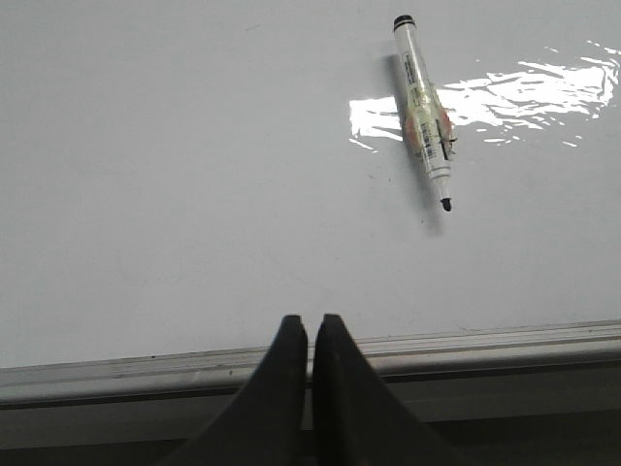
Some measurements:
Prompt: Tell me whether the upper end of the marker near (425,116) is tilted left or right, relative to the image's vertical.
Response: Left.

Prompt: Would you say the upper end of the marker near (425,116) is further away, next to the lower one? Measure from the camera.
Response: Yes.

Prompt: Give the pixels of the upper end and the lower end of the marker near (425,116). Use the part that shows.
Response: (401,15) and (449,210)

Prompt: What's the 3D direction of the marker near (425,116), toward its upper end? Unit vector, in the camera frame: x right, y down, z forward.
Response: x=-0.16, y=-0.96, z=0.23

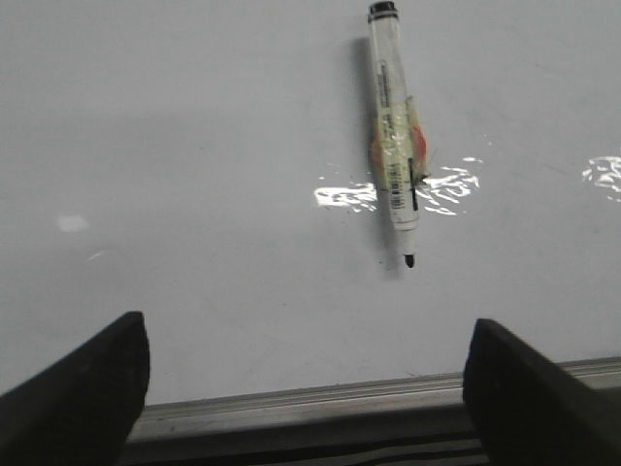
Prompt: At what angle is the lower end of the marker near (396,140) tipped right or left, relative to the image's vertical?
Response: 6° right.

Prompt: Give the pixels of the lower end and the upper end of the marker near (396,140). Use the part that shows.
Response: (409,267) and (382,1)

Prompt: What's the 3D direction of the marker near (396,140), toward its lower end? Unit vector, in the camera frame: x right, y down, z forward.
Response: x=0.13, y=0.98, z=0.16

